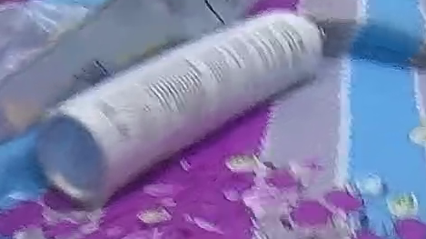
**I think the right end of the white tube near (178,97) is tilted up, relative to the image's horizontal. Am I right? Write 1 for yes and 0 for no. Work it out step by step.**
Ends: right (317,28); left (48,180)
Result: 1

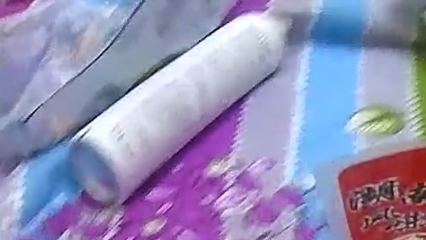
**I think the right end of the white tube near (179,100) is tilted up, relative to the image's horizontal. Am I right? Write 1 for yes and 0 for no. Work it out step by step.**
Ends: right (289,21); left (77,187)
Result: 1

